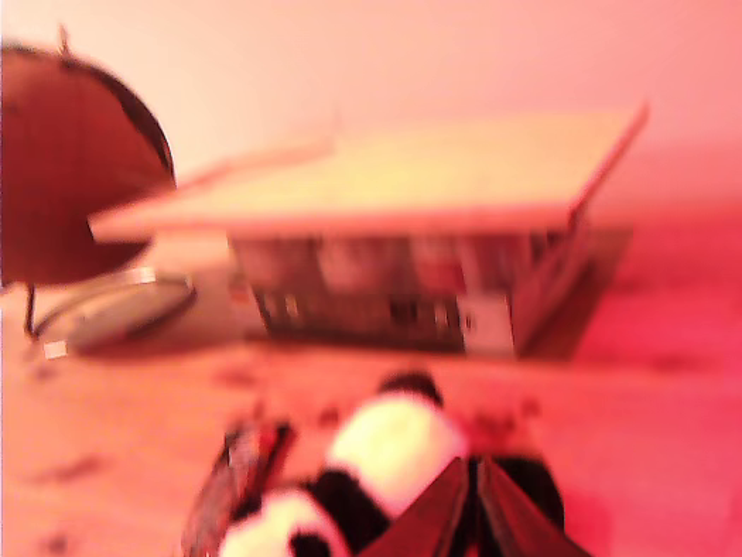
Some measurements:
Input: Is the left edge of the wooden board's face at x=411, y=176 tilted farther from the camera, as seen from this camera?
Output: yes
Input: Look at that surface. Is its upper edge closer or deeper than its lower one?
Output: deeper
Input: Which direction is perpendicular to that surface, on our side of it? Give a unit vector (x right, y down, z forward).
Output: [-0.23, -0.90, -0.37]
